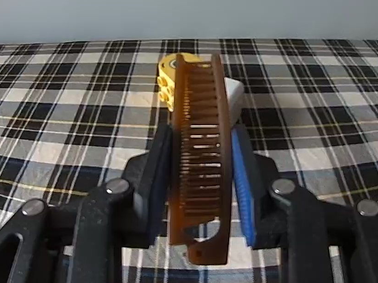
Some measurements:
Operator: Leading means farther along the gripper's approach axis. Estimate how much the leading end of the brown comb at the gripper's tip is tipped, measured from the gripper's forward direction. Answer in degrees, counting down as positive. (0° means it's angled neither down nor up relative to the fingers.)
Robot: -38
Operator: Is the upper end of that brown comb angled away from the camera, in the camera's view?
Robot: Yep.
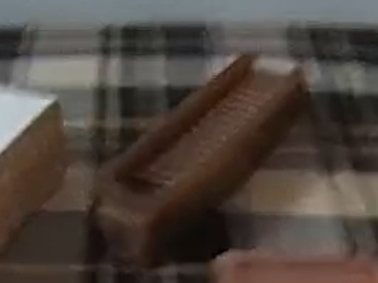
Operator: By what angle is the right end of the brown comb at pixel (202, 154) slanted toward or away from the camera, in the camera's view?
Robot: Away by 49°.
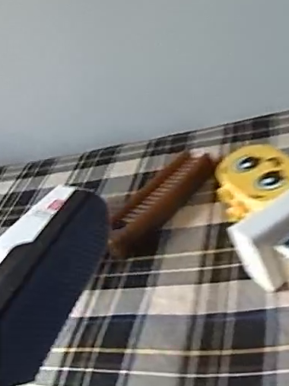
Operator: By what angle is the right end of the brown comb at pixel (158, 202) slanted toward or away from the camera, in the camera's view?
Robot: Away by 28°.
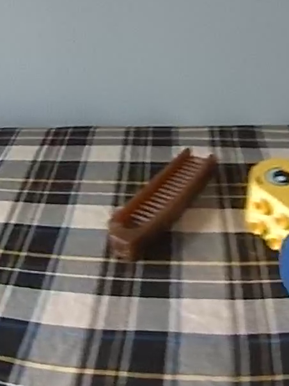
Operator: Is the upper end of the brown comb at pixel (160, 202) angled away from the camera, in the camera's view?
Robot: Yep.
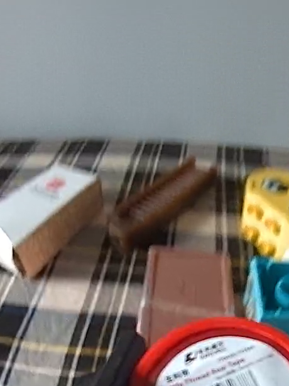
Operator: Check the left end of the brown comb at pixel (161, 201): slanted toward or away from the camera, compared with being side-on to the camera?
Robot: Toward.
